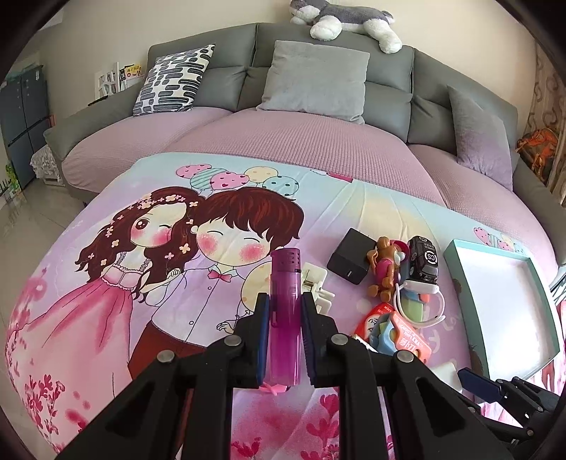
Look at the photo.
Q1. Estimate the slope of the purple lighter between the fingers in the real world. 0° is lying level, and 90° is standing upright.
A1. 23°.

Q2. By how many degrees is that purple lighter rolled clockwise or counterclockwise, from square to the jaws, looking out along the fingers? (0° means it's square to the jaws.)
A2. 1° clockwise.

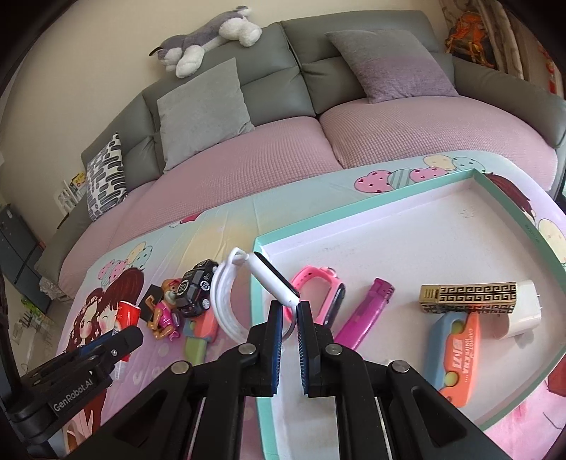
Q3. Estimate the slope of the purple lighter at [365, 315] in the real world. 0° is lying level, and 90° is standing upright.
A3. 2°.

